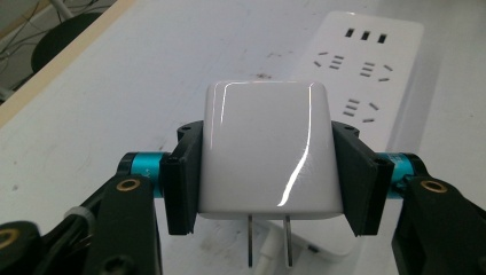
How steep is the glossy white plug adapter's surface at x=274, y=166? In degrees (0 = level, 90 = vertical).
18 deg
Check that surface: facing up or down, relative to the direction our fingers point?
up
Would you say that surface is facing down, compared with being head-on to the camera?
no
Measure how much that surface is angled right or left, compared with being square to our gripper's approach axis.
left by 3 deg
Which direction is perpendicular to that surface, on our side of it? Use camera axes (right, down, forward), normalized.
(-0.04, -0.27, -0.96)
